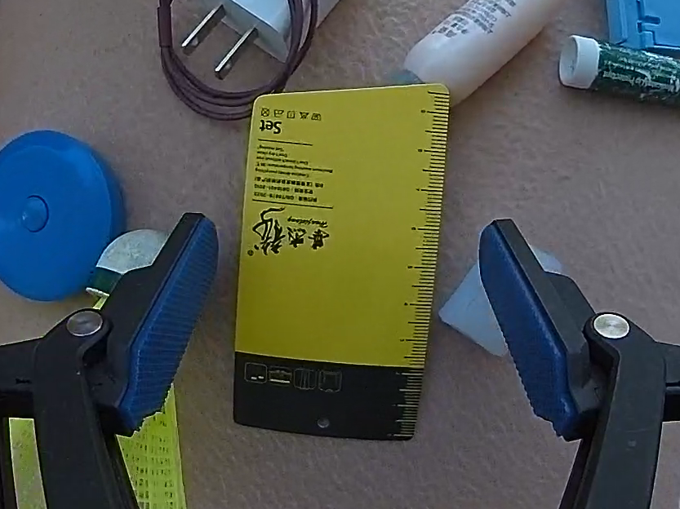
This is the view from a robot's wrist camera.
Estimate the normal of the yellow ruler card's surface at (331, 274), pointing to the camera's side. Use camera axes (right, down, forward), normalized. x=0.00, y=0.19, z=-0.98
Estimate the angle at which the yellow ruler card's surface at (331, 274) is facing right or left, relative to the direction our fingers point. 0°
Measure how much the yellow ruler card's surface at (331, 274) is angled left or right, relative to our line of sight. 1° left
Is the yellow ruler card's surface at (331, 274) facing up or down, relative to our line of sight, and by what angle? 13° down
